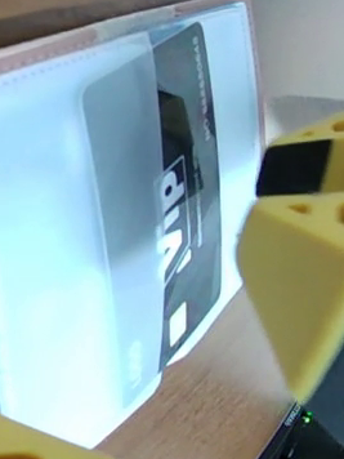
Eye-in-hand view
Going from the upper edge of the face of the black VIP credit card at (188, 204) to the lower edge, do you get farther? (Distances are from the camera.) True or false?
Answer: True
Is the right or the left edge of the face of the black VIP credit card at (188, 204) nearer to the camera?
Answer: Left
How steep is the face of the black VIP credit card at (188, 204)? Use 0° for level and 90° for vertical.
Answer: 2°
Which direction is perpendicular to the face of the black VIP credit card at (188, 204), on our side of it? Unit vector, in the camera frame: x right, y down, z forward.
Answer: x=0.88, y=0.18, z=-0.45
